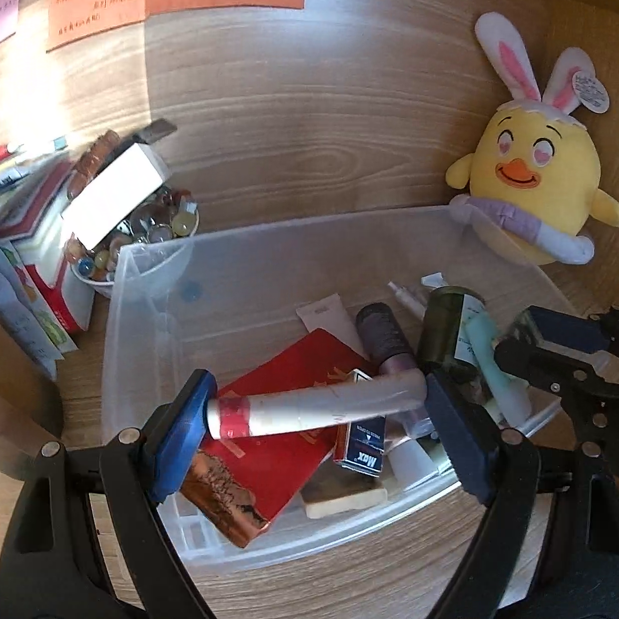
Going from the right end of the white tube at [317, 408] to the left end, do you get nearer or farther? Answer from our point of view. Nearer.
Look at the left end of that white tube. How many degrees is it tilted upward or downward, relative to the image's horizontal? 10° down.
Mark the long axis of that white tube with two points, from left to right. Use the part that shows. [206, 422] and [426, 383]
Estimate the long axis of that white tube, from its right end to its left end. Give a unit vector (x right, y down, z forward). [-0.97, 0.11, -0.20]
